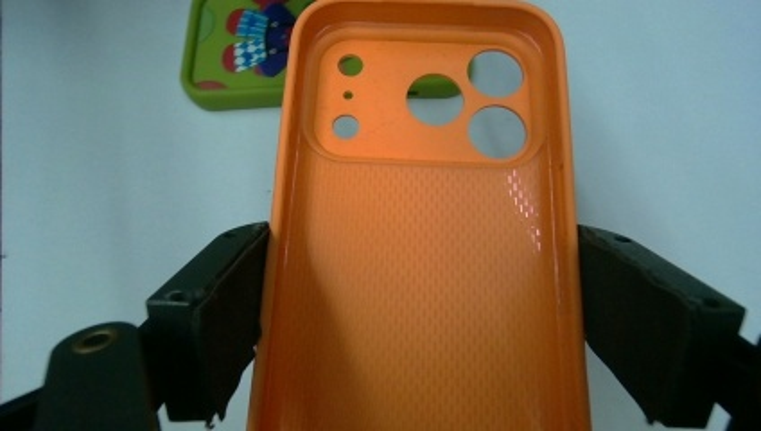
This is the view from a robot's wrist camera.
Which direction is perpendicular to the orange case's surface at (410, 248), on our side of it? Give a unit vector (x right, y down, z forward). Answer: x=-0.01, y=-0.24, z=-0.97
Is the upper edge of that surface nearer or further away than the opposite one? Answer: Further away
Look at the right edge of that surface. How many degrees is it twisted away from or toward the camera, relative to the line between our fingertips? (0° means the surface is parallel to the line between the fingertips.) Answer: Toward by 1°
